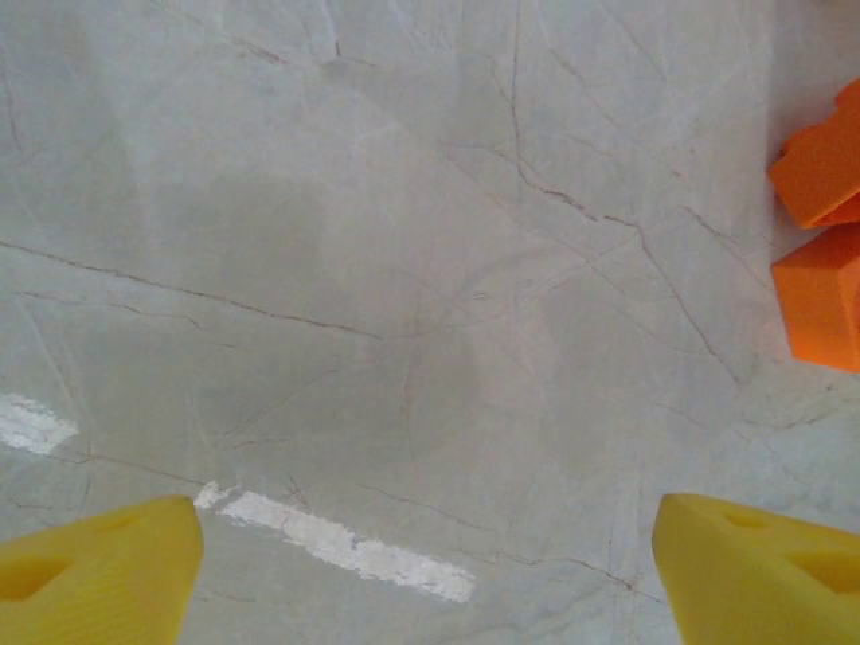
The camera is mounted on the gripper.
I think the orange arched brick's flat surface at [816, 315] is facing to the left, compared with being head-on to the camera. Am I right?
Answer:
Yes.
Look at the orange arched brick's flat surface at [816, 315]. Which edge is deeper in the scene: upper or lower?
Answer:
Lower.
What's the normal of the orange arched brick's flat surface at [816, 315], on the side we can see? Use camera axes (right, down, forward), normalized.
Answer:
x=-0.88, y=0.42, z=-0.22
